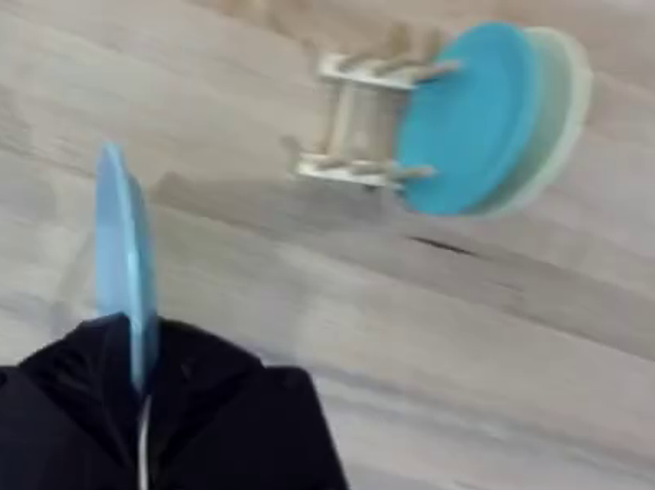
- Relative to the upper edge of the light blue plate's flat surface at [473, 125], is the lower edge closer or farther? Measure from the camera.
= closer
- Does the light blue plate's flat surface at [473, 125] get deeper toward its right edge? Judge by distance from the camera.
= no
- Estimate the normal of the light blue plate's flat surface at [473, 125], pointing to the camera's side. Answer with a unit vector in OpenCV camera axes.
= [-0.86, -0.17, -0.47]
